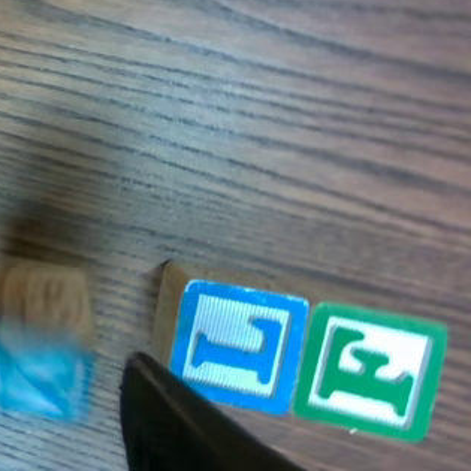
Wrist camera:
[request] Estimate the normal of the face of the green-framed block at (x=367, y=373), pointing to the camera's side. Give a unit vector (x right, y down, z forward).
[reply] [0.28, 0.11, -0.95]
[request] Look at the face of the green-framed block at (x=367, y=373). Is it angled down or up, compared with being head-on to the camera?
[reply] Down
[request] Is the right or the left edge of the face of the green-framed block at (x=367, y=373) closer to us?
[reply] Left
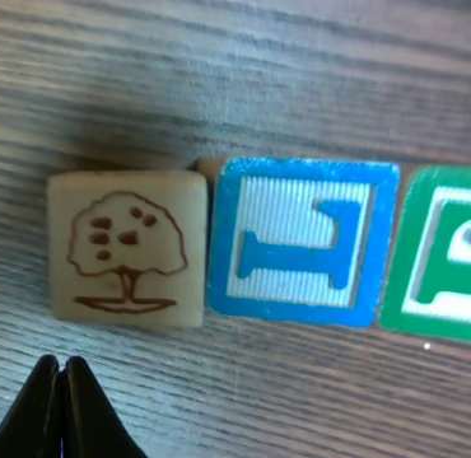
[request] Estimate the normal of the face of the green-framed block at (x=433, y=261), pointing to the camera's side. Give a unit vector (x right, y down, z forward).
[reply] [0.19, 0.19, -0.96]
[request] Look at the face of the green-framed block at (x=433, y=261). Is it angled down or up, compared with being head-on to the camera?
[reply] Down
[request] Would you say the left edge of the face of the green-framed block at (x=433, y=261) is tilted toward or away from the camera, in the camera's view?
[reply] Toward
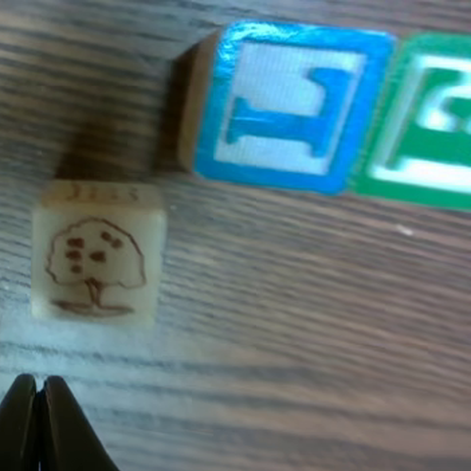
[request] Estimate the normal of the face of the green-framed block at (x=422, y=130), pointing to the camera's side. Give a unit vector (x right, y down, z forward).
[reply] [0.23, 0.31, -0.92]
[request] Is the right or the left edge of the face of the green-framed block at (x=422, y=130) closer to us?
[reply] Left
